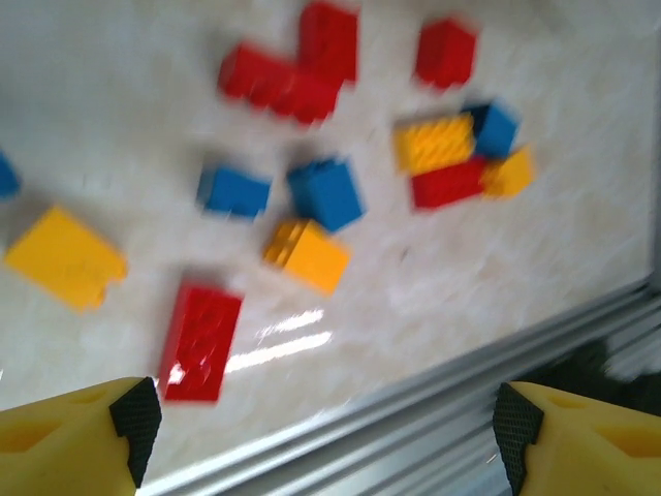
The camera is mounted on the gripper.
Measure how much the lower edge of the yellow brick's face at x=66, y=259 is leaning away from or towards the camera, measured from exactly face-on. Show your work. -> Normal (right, down, forward): [0.53, 0.09, -0.84]
Result: 7° away
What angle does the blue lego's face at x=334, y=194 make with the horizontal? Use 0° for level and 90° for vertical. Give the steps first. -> Normal (right, down, forward): [0.54, 0.09, -0.84]
Up: [0.54, 0.09, -0.84]
Result: 0°
